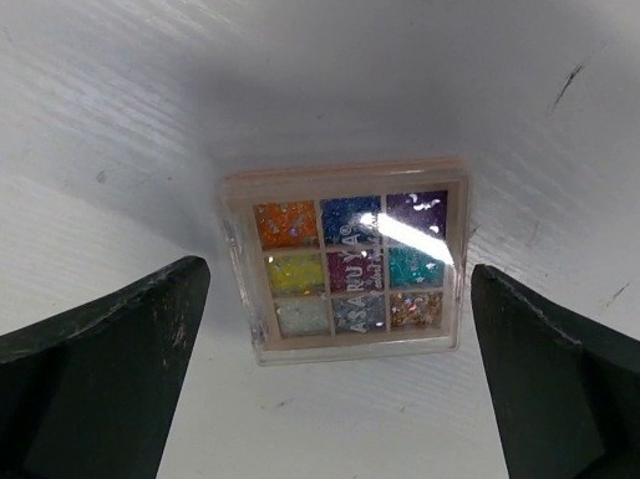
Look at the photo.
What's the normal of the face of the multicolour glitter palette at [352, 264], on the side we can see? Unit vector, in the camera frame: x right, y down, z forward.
x=-0.04, y=0.60, z=-0.80

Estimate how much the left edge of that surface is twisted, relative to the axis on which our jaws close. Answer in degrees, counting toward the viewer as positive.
1

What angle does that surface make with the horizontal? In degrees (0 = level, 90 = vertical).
1°

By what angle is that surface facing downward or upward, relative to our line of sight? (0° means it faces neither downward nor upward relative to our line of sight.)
40° downward

